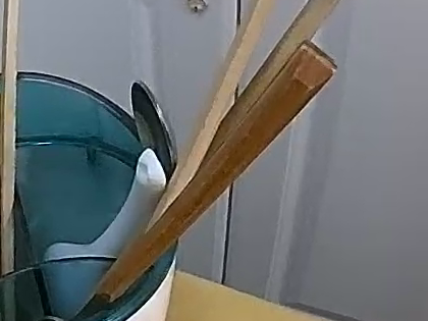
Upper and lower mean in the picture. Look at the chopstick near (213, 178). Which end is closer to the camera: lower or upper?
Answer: upper
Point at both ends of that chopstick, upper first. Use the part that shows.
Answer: (323, 52) and (98, 301)
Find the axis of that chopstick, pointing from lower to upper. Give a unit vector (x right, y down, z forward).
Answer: [0.54, -0.61, -0.58]
